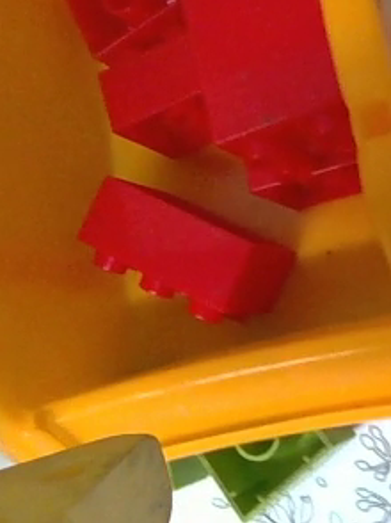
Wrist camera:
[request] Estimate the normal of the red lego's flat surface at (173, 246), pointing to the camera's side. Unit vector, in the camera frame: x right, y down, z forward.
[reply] (-0.51, -0.06, -0.86)
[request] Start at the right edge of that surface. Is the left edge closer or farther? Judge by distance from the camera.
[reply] farther
